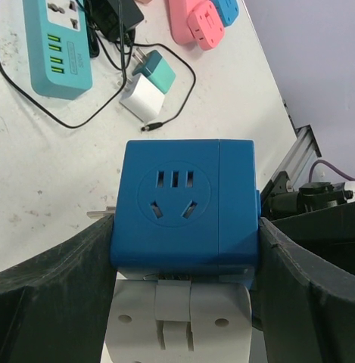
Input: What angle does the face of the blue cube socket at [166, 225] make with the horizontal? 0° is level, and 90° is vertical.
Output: 54°
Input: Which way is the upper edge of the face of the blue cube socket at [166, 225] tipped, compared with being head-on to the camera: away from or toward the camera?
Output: Away from the camera
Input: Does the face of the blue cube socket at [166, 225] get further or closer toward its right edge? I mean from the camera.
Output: Closer
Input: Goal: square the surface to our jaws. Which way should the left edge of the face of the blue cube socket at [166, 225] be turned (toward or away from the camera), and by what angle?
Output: Turn it 3° toward the camera
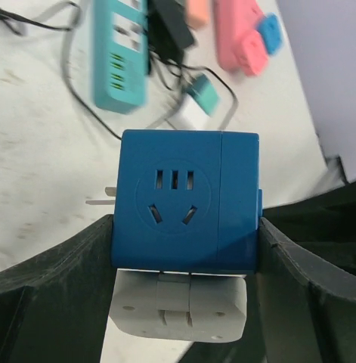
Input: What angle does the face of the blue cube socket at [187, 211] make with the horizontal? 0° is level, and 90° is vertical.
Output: 50°
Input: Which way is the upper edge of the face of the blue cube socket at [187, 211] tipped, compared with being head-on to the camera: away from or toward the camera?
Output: Away from the camera
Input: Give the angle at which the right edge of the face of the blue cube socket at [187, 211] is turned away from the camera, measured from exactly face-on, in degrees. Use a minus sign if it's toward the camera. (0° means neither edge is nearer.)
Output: -5
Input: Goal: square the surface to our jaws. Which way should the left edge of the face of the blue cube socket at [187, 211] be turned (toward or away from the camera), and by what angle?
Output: Turn it 3° toward the camera
